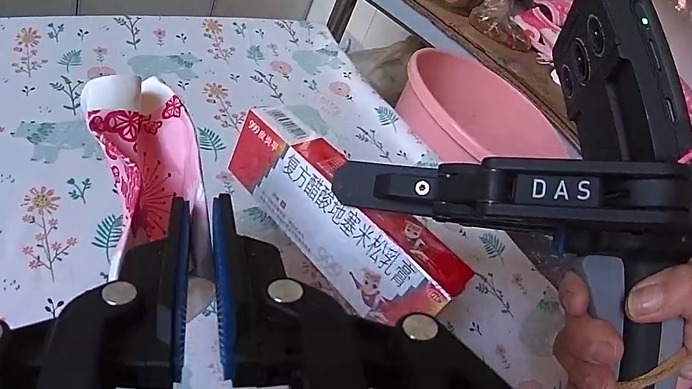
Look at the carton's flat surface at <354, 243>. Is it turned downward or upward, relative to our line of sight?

downward

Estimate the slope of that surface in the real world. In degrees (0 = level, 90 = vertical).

80°

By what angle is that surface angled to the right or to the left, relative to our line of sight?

30° to the left

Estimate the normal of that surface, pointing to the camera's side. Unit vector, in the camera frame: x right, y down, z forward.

[-0.50, 0.20, -0.84]

